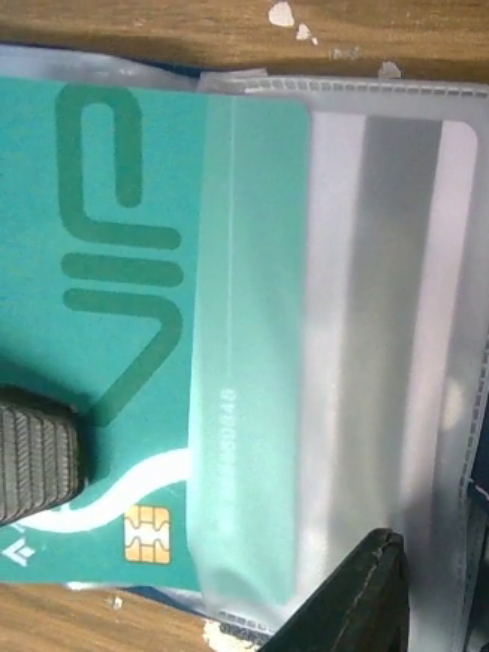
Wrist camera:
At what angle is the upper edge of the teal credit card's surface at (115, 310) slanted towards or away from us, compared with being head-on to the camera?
7° towards
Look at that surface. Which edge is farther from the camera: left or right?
left
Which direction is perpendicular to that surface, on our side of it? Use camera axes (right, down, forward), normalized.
(-0.49, 0.11, -0.87)
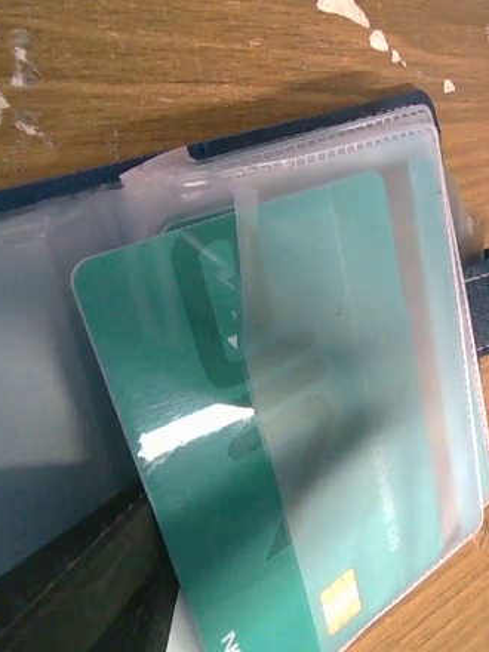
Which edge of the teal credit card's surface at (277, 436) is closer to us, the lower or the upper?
upper
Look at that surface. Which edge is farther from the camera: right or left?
right
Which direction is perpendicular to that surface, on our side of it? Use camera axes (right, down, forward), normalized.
(0.50, 0.16, -0.85)
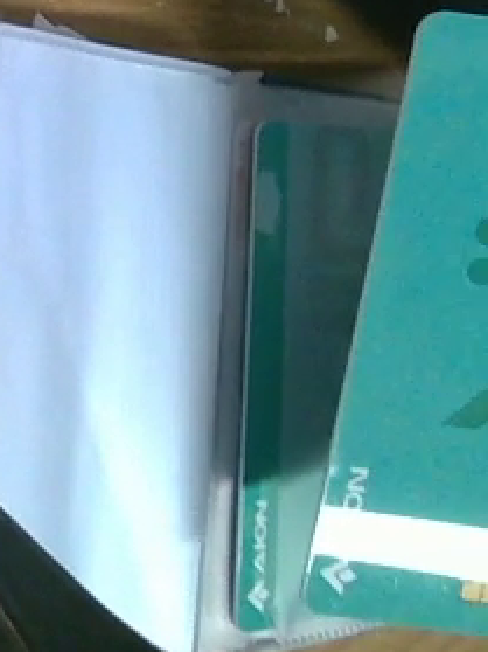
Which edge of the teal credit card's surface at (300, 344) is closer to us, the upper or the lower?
upper
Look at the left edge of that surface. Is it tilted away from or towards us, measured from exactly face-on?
towards
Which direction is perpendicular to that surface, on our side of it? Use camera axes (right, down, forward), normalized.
(0.77, 0.13, -0.63)
